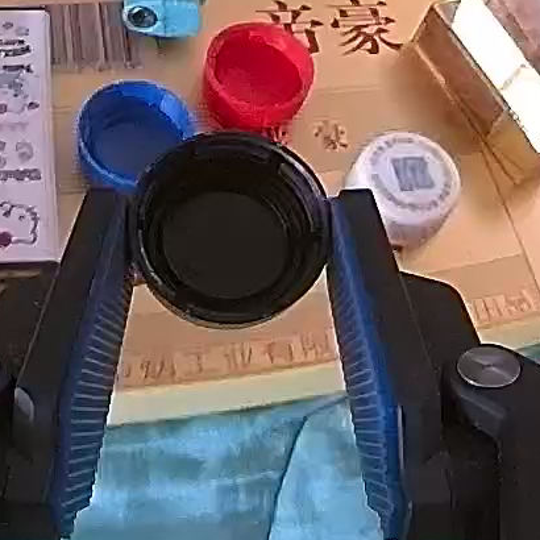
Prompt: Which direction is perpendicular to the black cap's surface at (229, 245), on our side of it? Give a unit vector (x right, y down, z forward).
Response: (0.12, -0.20, -0.97)

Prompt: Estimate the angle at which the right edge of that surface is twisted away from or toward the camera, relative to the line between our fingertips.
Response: Away from the camera by 4 degrees

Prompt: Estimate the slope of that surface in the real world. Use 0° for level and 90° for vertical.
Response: 15 degrees

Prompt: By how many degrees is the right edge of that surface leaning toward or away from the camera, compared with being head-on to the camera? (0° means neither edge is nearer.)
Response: Away from the camera by 4 degrees

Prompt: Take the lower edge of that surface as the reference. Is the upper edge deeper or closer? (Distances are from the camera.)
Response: Deeper

